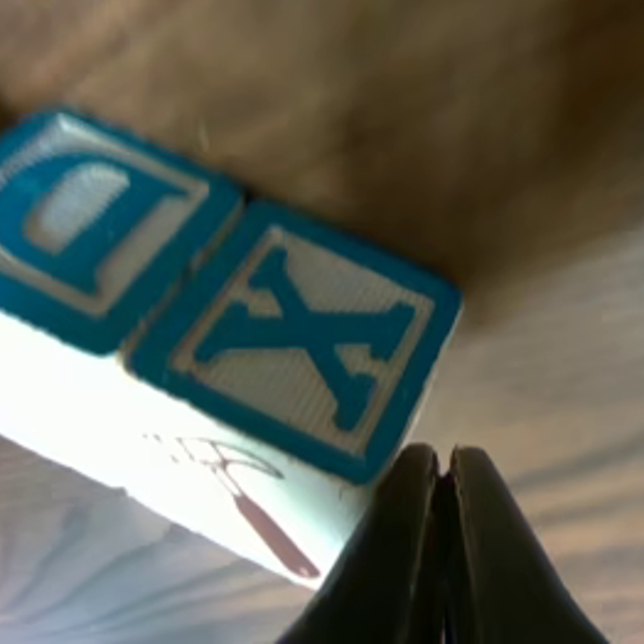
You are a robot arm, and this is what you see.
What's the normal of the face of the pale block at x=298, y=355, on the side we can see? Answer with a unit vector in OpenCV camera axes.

[0.12, -0.54, -0.83]

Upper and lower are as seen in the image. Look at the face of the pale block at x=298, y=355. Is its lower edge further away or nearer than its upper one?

nearer

